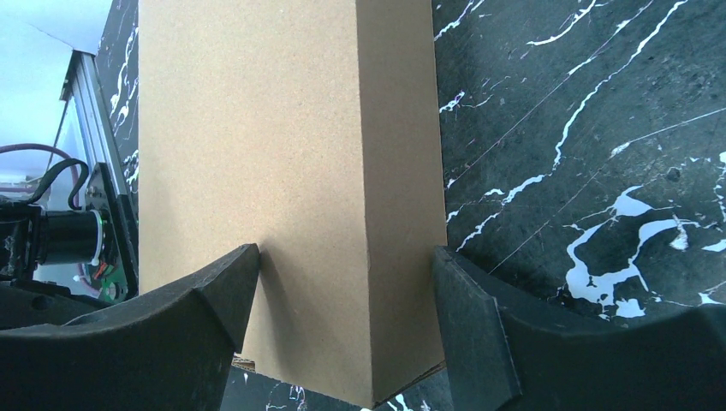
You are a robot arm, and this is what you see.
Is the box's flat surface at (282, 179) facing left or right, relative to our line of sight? left
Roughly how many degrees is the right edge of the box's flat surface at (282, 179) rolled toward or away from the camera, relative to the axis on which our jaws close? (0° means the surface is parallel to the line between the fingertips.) 39° toward the camera
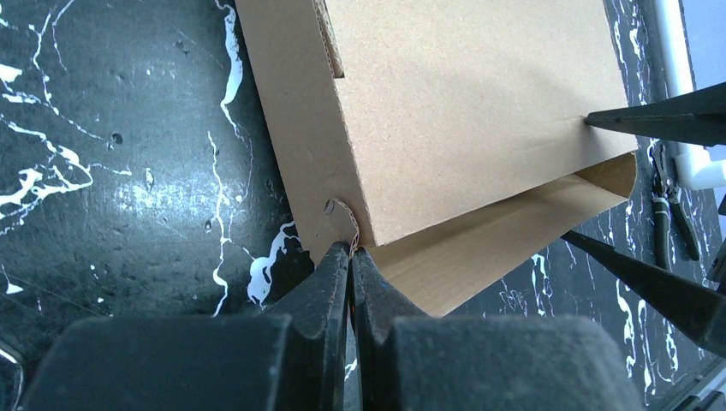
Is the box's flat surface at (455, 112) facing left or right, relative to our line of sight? right
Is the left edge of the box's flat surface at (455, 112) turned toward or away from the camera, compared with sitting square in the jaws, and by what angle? 32° toward the camera
